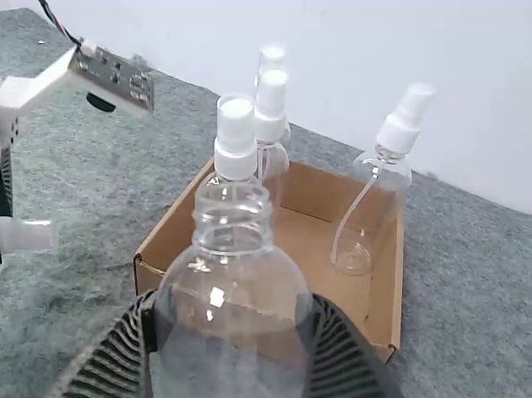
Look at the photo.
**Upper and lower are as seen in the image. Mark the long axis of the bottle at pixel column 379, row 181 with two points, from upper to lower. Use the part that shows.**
column 419, row 82 and column 343, row 272

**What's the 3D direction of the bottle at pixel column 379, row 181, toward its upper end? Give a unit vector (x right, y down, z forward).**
[0.05, -0.65, -0.76]

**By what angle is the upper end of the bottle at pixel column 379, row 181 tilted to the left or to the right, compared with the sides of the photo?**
To the right by 22°.

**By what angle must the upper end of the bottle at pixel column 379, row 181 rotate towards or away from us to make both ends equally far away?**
Turn it away from us by 47°.

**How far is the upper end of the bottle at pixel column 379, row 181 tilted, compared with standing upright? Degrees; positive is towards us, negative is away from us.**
13

